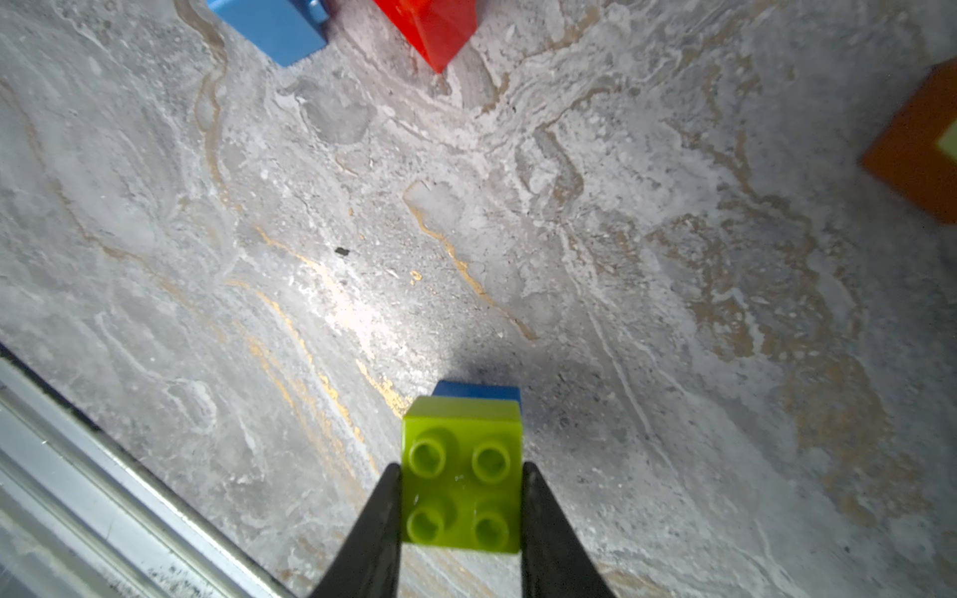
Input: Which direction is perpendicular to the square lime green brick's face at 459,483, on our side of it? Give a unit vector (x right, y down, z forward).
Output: (-0.05, -0.06, -1.00)
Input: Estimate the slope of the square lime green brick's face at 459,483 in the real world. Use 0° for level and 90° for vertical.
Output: 12 degrees.
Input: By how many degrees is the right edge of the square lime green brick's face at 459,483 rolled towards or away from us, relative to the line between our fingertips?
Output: Towards us by 5 degrees.
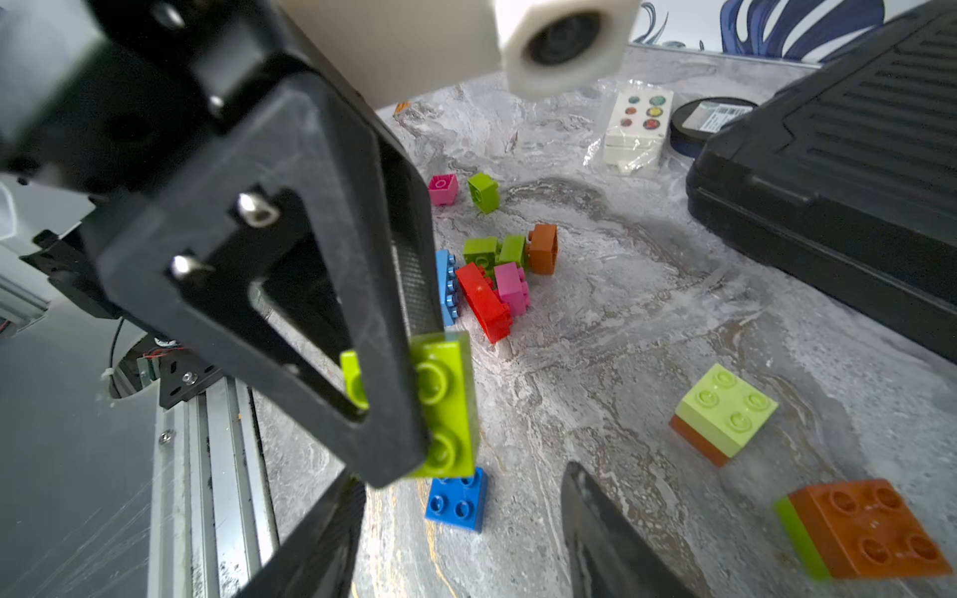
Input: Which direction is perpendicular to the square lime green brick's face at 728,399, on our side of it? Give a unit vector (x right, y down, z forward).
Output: (-0.21, -0.60, -0.77)
